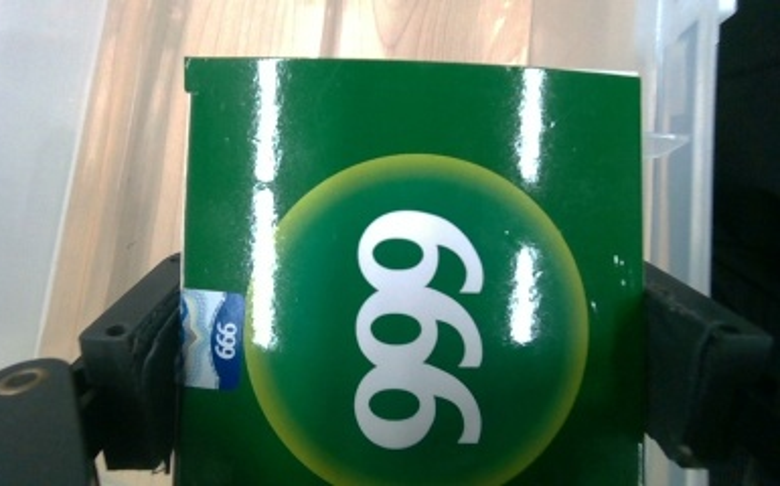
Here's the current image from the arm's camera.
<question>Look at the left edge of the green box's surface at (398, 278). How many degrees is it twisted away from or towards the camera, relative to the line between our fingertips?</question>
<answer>1 degree away</answer>
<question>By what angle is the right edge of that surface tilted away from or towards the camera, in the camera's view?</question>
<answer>5 degrees away</answer>
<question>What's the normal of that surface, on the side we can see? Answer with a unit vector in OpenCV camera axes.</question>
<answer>[0.07, -0.03, -1.00]</answer>
